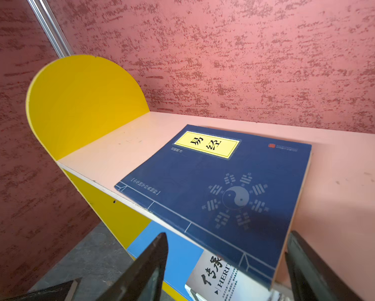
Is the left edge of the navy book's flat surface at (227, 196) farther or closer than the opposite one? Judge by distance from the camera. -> farther
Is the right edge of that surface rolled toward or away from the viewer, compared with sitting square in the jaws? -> toward
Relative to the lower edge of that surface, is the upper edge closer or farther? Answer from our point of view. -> farther
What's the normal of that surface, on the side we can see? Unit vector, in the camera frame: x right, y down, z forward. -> (-0.32, -0.78, -0.54)
